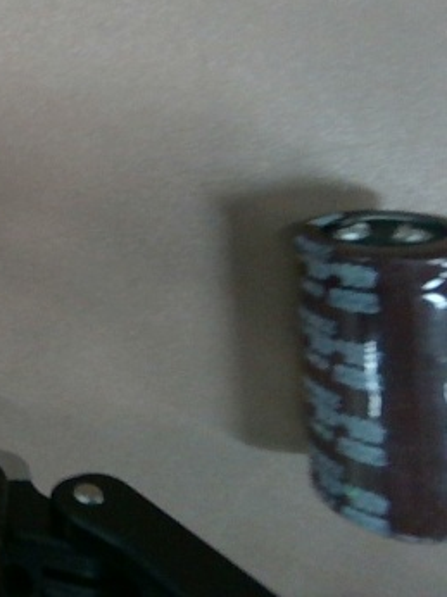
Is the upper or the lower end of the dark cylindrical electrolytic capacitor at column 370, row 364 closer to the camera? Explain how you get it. Ends: lower column 373, row 531; upper column 368, row 211
Axis, upper to lower (right, down, forward): x=0.02, y=0.93, z=0.37
Result: the upper end
